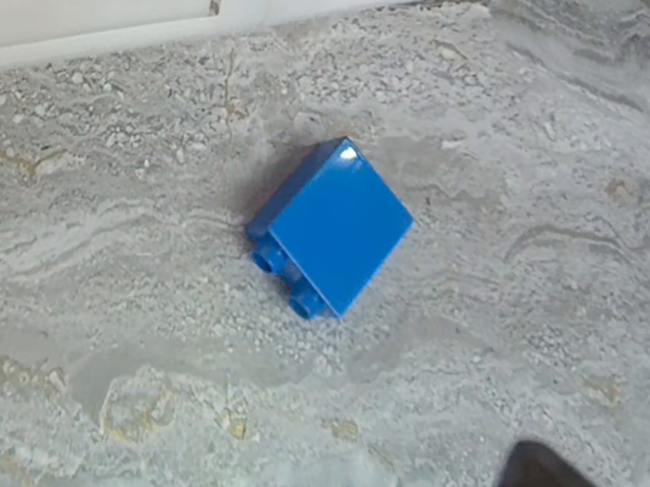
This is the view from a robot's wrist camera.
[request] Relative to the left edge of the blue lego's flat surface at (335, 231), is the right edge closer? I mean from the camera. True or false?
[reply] False
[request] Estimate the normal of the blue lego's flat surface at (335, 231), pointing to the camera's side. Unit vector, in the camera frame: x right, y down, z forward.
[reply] (0.51, -0.04, -0.86)
